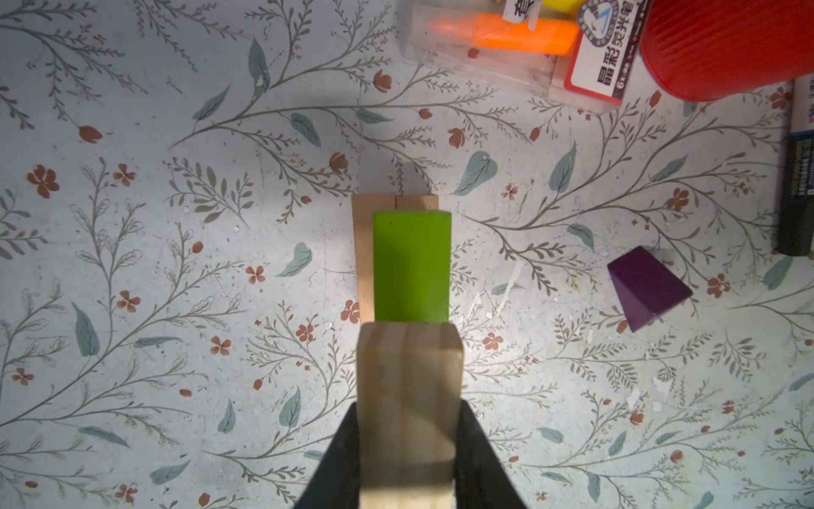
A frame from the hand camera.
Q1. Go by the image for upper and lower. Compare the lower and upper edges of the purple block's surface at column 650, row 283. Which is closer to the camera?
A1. Lower.

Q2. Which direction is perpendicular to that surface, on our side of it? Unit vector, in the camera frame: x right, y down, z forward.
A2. [-0.29, -0.50, -0.82]

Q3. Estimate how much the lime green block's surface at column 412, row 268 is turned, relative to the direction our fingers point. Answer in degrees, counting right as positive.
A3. 3

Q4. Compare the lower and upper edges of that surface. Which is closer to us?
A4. Upper.

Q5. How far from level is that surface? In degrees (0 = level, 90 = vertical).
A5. 1°.

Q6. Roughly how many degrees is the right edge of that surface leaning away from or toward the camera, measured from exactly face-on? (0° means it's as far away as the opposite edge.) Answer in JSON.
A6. {"direction": "away", "degrees": 5}

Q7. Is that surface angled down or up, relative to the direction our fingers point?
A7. Up.

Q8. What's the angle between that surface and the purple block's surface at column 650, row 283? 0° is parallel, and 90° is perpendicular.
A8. 47°.

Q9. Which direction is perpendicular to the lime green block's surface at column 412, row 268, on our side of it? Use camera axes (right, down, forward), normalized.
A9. [0.06, 0.20, -0.98]

